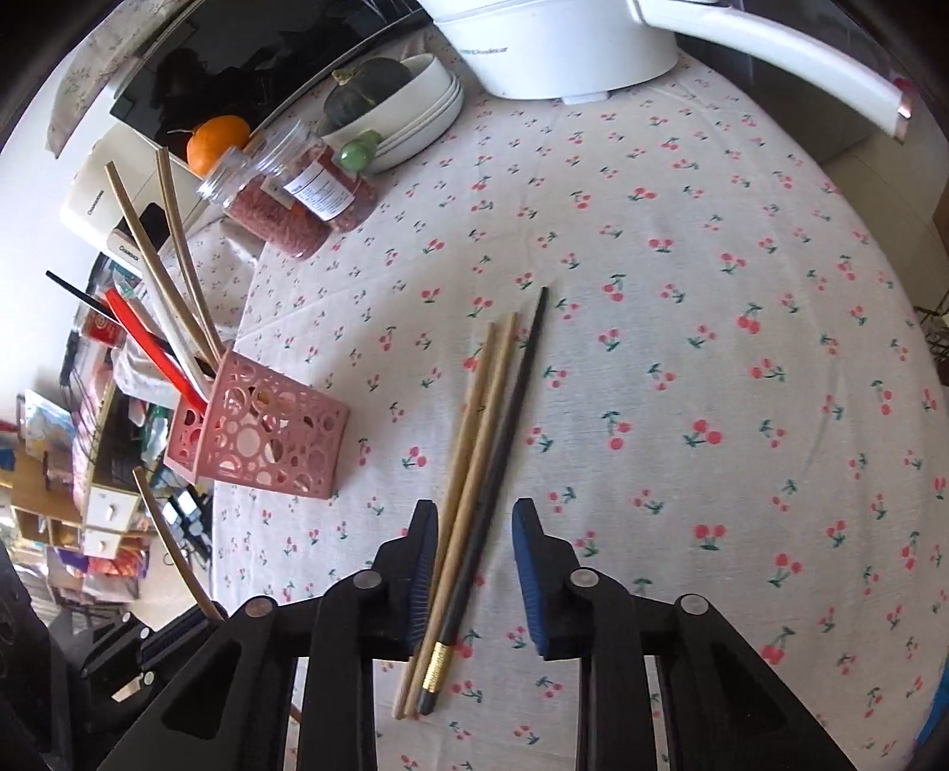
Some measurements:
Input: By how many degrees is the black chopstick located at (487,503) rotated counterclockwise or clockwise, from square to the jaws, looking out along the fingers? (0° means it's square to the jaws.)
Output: Clockwise by 18°
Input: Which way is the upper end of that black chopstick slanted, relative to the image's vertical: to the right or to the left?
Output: To the right
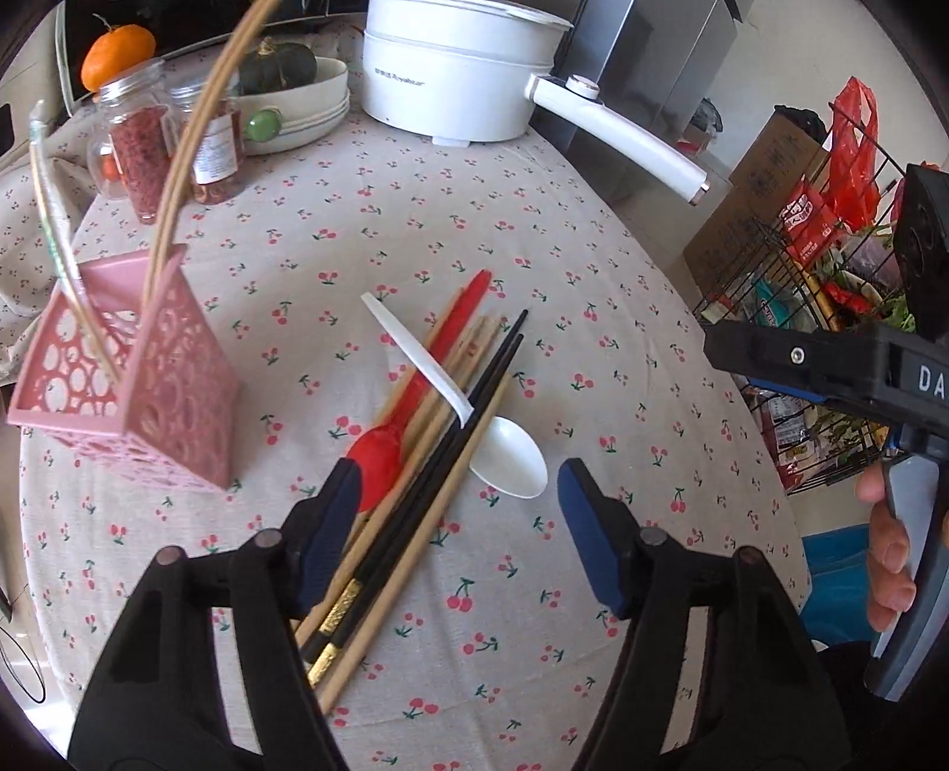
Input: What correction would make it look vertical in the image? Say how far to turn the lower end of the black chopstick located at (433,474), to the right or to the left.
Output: Turn it to the right by 31°
